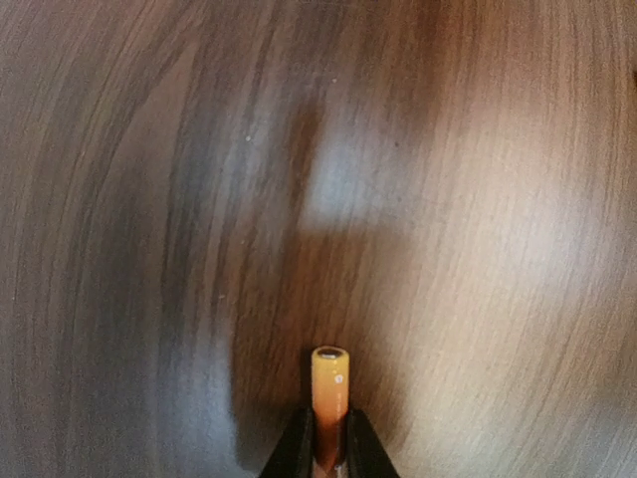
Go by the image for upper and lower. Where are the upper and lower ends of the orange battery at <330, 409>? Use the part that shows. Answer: <329, 346> and <330, 471>
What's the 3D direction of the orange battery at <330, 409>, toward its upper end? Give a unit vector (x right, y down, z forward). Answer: x=-0.01, y=-1.00, z=-0.02
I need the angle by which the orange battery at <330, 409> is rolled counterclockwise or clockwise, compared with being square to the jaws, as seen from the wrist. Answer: 1 degree counterclockwise.
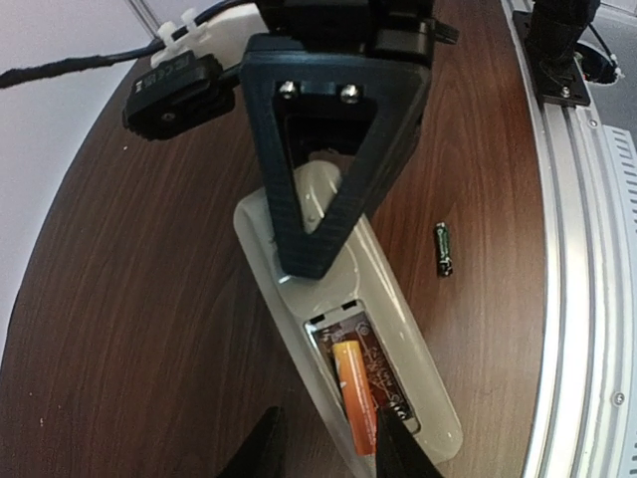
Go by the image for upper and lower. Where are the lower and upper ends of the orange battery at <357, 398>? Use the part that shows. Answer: <369, 454> and <345, 341>
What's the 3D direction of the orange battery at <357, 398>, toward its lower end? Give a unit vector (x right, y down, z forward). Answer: x=0.20, y=0.95, z=-0.25
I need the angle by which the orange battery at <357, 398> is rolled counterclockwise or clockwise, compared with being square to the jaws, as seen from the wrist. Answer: 15 degrees counterclockwise.
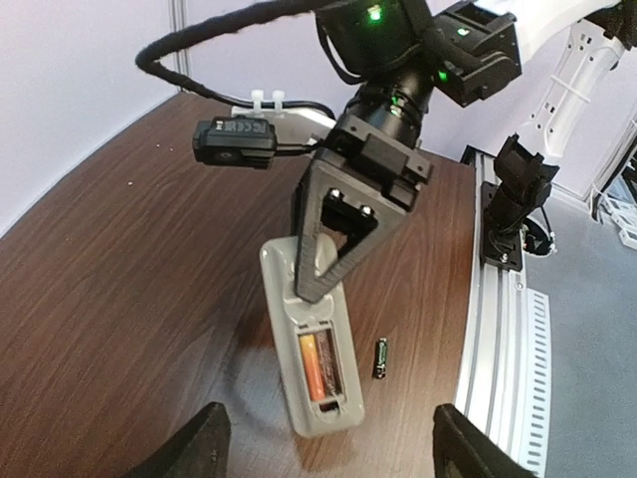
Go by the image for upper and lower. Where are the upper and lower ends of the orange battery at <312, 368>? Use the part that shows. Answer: <306, 335> and <318, 401>
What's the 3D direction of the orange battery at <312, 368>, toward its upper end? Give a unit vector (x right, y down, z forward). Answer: x=-0.17, y=-0.97, z=0.15
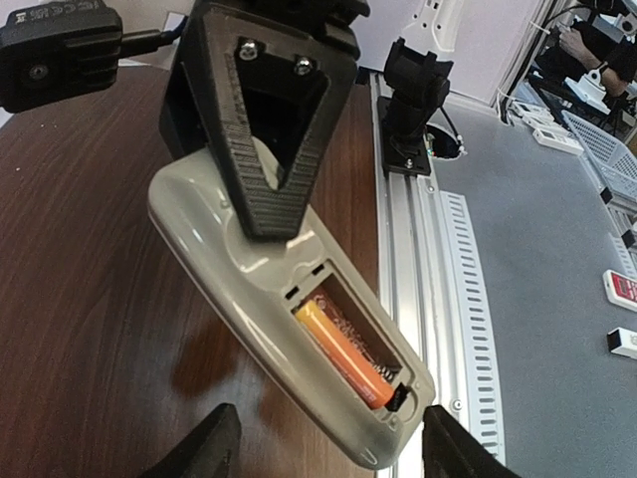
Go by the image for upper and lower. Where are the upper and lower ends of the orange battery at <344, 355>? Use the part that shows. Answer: <302, 306> and <386, 403>
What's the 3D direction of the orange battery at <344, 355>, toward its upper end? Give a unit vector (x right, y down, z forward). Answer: x=-0.63, y=-0.78, z=0.03
